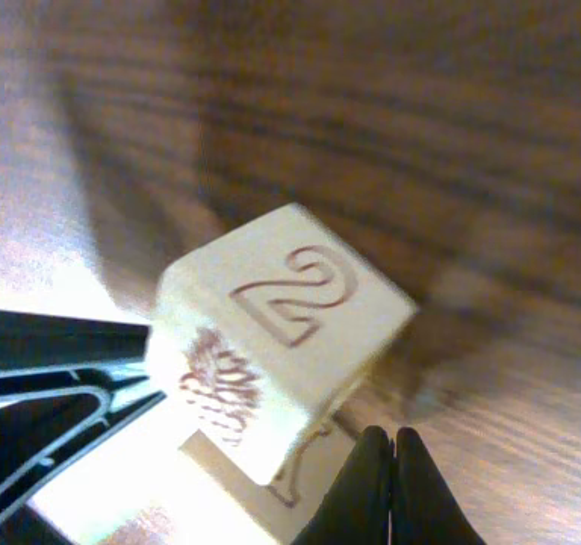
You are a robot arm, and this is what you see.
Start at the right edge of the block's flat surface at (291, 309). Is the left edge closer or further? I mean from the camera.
closer
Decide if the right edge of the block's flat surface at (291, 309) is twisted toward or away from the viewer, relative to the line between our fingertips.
away
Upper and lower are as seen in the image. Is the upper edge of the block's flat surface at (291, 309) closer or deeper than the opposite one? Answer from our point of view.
deeper
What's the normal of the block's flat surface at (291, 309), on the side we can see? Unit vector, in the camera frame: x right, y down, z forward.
(0.24, -0.62, -0.75)
